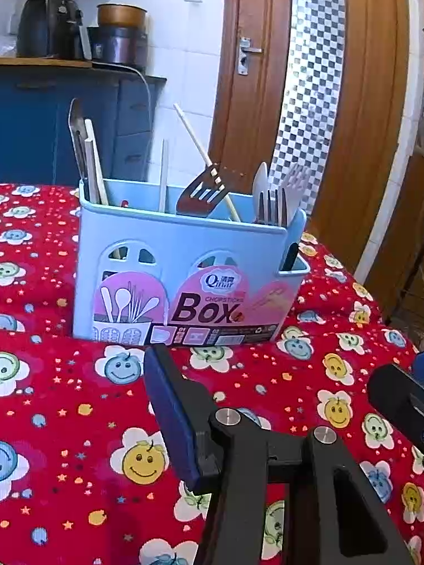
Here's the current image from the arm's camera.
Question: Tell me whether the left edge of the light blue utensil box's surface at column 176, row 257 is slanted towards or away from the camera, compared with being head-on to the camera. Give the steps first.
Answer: Normal (right, down, forward): x=0.29, y=0.54, z=-0.79
Result: Towards.

